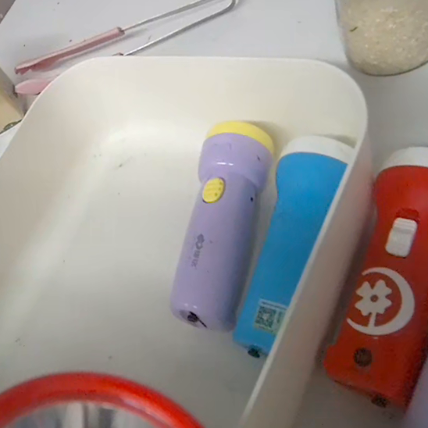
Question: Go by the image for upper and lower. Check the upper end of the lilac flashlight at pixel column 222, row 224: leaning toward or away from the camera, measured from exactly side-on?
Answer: Away.

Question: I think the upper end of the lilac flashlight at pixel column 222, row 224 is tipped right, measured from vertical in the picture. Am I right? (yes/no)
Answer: Yes.

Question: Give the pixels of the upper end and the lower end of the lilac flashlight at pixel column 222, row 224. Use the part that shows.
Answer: column 242, row 121 and column 201, row 326

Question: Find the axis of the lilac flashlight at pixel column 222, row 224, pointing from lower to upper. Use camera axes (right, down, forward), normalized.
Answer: [0.20, -0.89, 0.40]

